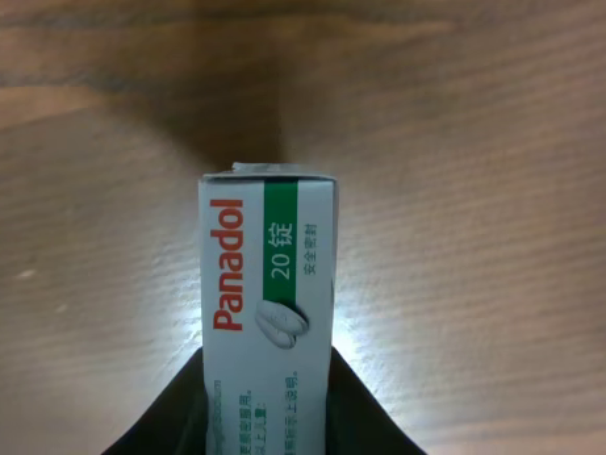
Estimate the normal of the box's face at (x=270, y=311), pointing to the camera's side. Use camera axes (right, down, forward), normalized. (0.04, 0.17, -0.98)
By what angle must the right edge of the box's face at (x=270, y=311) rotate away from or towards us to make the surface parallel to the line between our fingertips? Turn it away from us by 3 deg
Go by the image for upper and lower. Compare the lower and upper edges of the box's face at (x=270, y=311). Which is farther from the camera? The lower edge
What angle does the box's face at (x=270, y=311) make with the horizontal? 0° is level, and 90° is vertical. 7 deg
